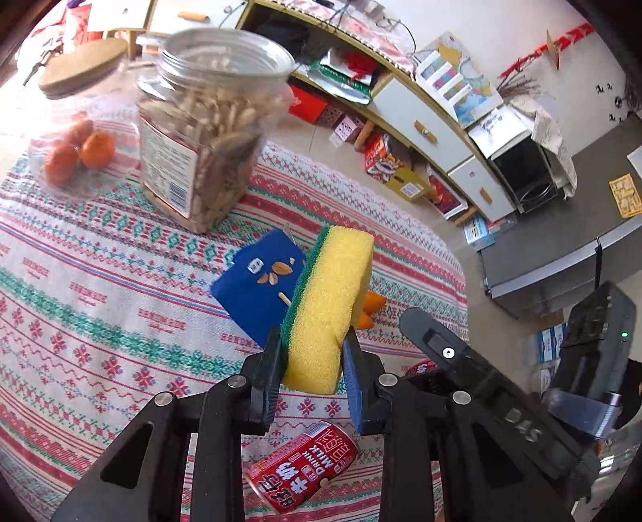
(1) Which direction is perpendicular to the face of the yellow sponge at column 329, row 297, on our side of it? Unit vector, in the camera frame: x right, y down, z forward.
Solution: x=0.02, y=-0.44, z=-0.90
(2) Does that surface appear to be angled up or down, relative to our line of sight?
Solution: up
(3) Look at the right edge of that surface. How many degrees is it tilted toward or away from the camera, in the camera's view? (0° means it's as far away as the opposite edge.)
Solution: away by 3 deg
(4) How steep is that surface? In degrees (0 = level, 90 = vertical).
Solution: 30 deg
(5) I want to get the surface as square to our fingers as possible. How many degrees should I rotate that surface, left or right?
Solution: turn it right by 1 deg
